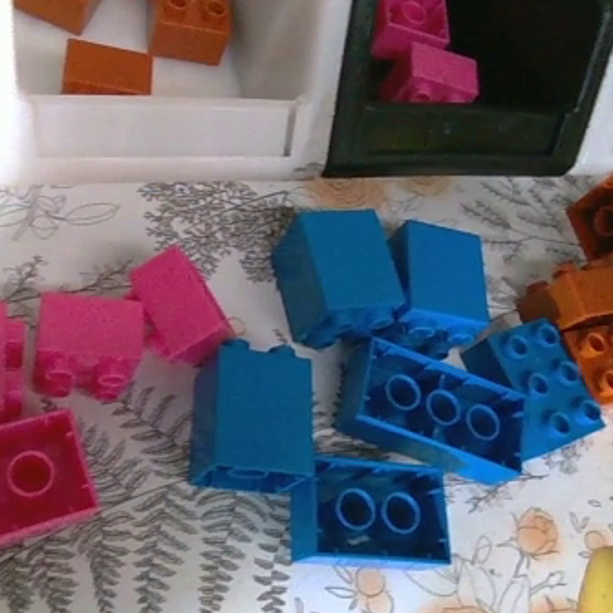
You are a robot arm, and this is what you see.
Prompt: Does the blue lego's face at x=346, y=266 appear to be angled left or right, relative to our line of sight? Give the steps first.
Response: Normal (right, down, forward): [0.35, -0.42, -0.84]
Result: right

